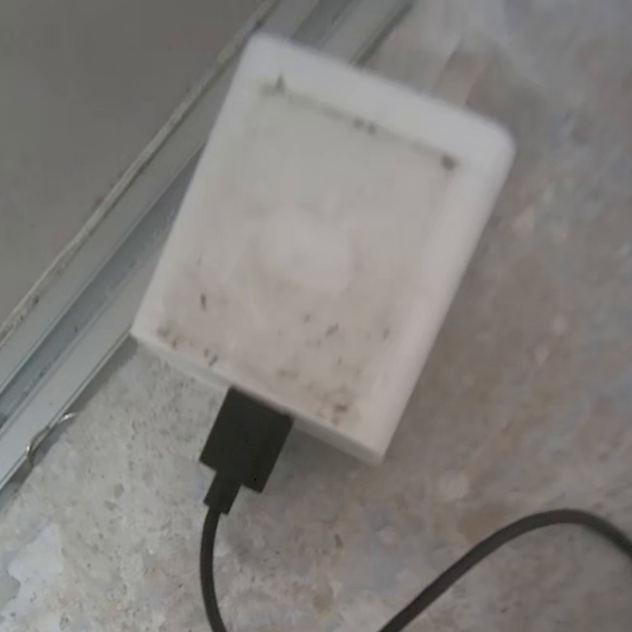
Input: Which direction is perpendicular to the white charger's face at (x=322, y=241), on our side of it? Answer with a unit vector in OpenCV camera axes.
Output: x=-0.10, y=-0.31, z=-0.94
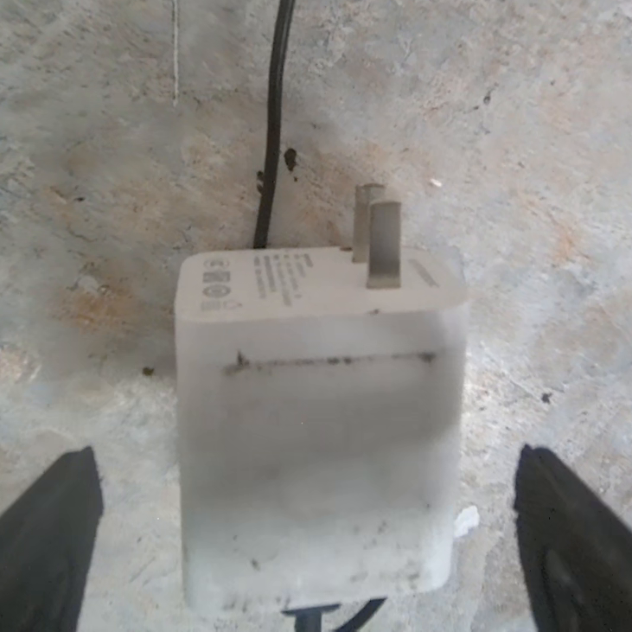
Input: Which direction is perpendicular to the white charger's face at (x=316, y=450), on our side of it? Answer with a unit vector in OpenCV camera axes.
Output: x=0.13, y=0.40, z=-0.90
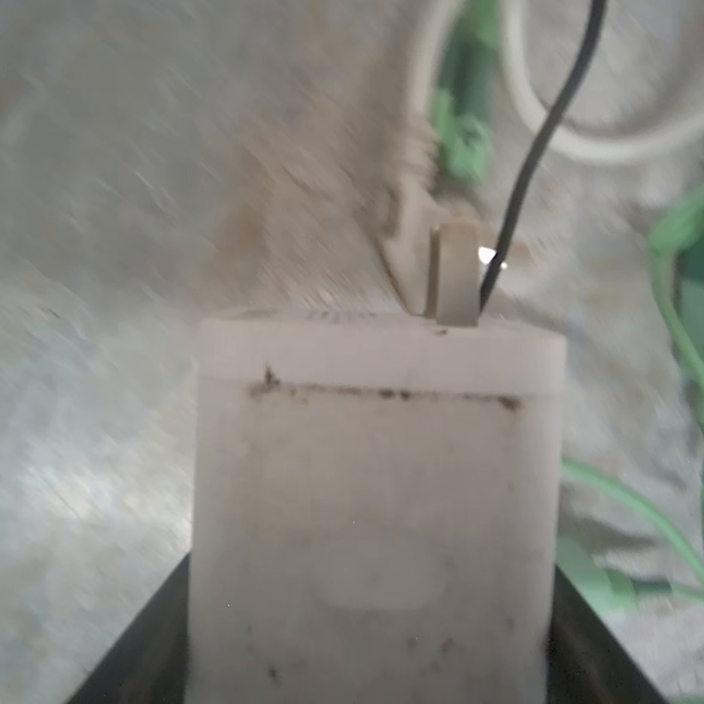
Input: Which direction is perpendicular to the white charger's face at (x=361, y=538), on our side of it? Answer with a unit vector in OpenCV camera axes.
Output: x=0.02, y=0.19, z=-0.98
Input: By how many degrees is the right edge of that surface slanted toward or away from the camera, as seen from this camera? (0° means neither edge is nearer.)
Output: away by 2°
